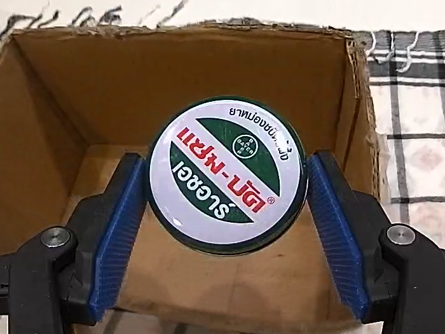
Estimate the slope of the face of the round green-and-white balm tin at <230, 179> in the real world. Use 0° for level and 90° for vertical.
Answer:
12 degrees
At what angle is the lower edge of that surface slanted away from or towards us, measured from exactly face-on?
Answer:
towards by 13 degrees
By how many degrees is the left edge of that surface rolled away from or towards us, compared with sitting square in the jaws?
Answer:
away by 6 degrees
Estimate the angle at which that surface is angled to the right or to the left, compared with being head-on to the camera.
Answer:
left by 5 degrees
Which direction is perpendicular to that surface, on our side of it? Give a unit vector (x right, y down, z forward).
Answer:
(-0.11, -0.26, -0.96)
